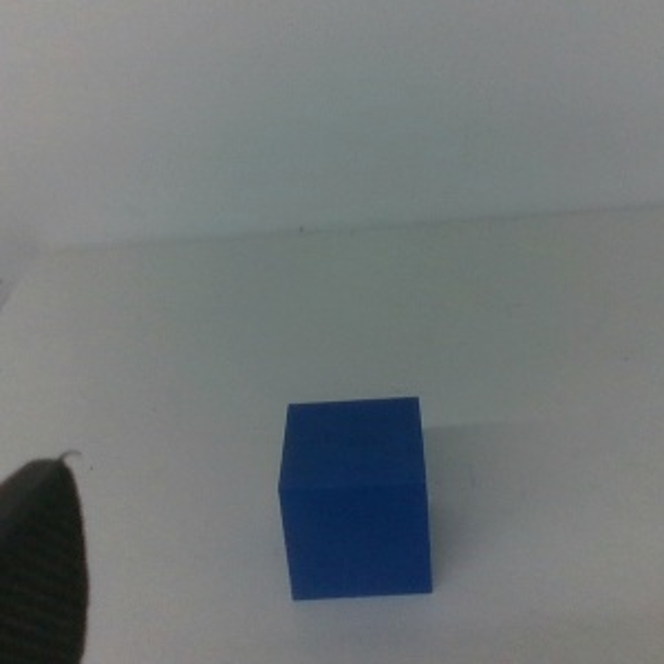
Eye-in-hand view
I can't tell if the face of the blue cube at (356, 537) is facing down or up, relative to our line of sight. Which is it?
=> down
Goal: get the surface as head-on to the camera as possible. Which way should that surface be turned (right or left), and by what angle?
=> turn it left by 1°
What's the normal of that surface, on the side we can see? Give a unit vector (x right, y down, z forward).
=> [-0.01, 0.50, -0.87]
